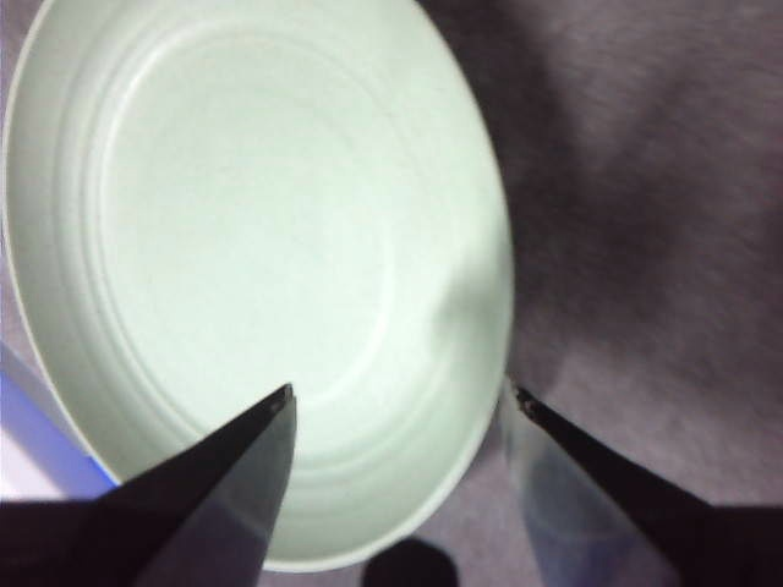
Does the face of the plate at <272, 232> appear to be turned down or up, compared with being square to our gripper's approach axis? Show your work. Normal (right, down, forward): x=-0.47, y=0.18, z=-0.86
Fingers: x=0.01, y=-0.37, z=0.93
Result: Up.
